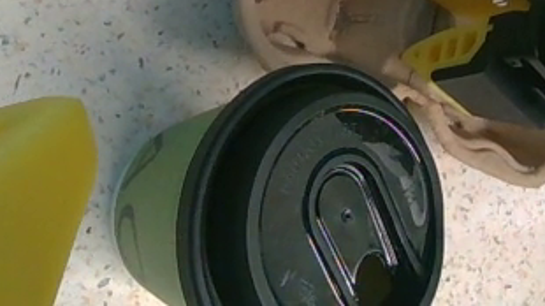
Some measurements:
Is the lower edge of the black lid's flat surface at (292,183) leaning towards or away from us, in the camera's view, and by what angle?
Away by 4 deg

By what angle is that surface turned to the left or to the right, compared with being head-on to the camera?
Right by 33 deg

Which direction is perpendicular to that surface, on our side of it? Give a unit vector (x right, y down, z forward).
x=0.52, y=0.02, z=-0.85

